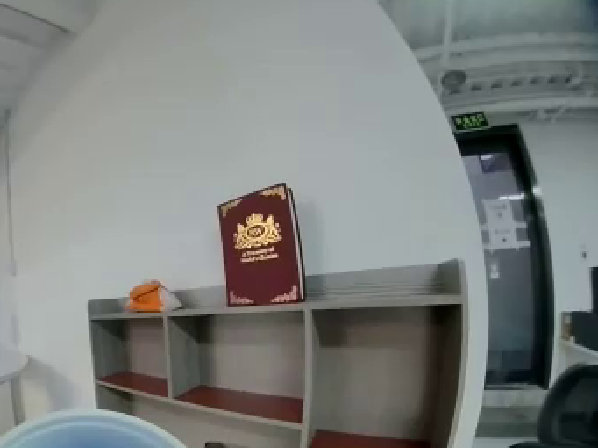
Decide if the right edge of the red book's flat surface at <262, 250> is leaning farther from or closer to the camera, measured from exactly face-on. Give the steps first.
Normal (right, down, forward): [-0.29, -0.19, -0.94]
Result: closer
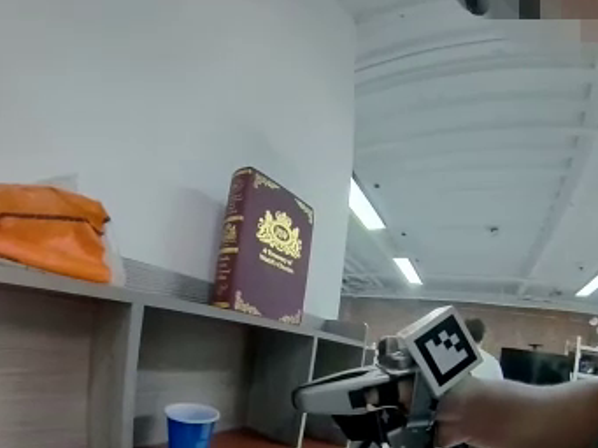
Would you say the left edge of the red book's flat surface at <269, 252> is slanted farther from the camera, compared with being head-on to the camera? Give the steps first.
Normal (right, down, forward): [0.76, -0.21, -0.61]
Result: no
